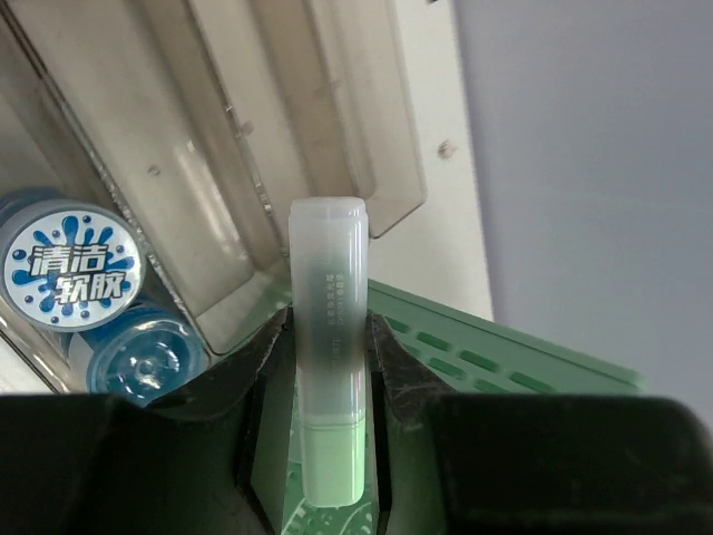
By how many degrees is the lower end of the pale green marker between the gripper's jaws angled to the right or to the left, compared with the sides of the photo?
right by 2 degrees
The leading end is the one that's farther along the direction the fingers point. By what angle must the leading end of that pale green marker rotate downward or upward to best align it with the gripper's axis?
turn it down by 56 degrees
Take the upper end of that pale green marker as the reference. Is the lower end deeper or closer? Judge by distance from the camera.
deeper
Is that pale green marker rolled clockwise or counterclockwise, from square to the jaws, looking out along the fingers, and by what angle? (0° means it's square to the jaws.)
CCW by 1 degree
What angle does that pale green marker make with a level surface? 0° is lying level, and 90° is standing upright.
4 degrees
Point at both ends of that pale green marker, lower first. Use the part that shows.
(335, 506) and (326, 197)
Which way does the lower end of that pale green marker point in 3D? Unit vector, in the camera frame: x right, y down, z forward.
(0.01, 0.96, 0.28)
